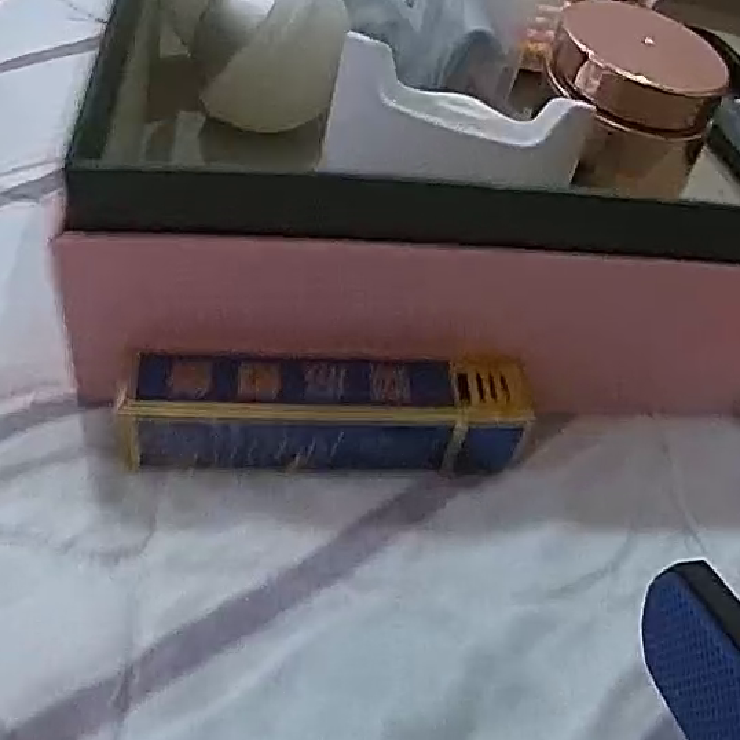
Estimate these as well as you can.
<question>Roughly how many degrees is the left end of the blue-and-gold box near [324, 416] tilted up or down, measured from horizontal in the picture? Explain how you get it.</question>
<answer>Ends: left [114, 408]; right [534, 420]
Result: 2 degrees up</answer>
